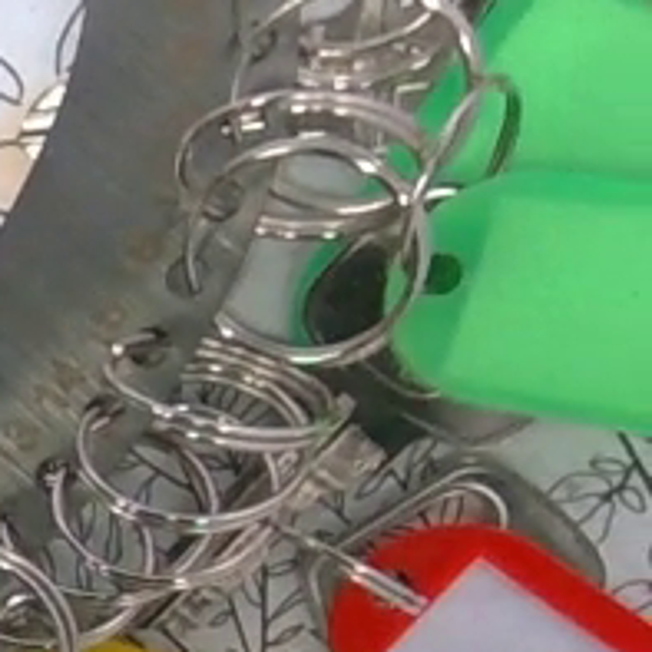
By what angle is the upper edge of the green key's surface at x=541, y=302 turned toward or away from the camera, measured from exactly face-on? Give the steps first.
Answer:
Normal (right, down, forward): [0.02, -0.21, -0.98]
Result: Away by 13°
